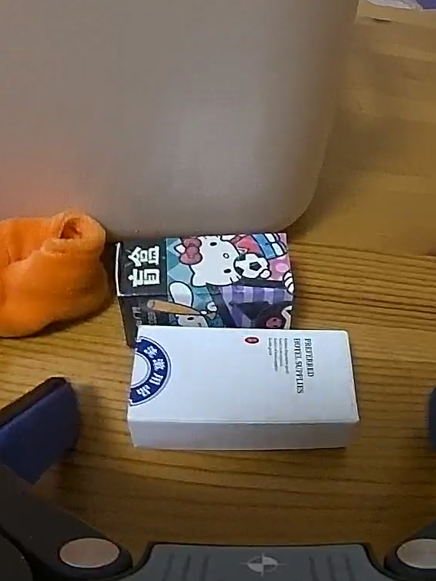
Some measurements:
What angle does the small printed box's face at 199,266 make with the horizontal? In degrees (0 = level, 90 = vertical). 2°
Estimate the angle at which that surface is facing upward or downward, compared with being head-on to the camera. upward by 42°
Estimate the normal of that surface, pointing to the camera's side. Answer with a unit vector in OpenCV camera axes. [0.03, -0.64, -0.77]
